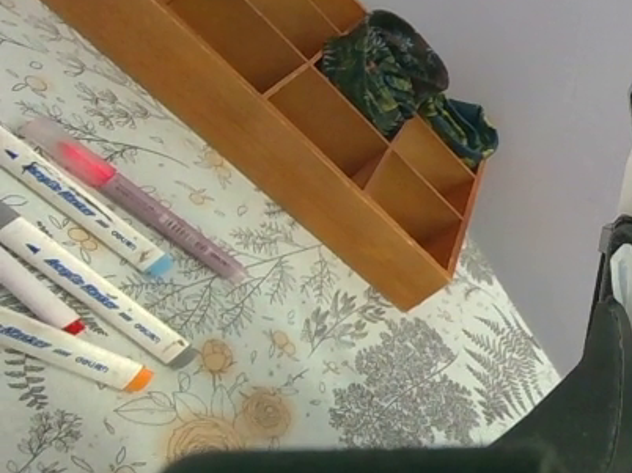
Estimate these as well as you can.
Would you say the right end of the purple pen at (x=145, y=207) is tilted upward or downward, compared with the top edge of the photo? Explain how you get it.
Ends: right (x=244, y=279); left (x=26, y=123)
Result: Down
